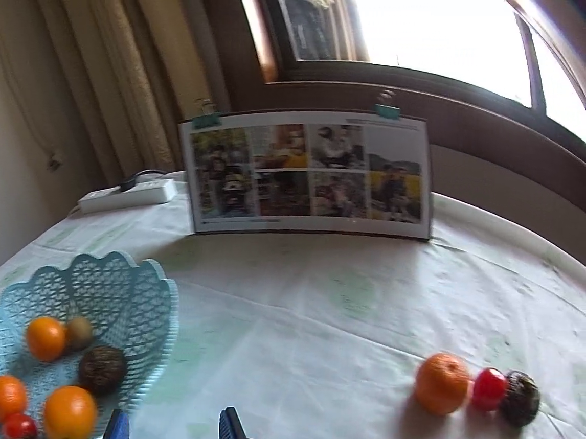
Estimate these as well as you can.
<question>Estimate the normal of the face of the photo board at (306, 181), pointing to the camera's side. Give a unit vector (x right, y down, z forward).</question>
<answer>(-0.03, 0.13, -0.99)</answer>
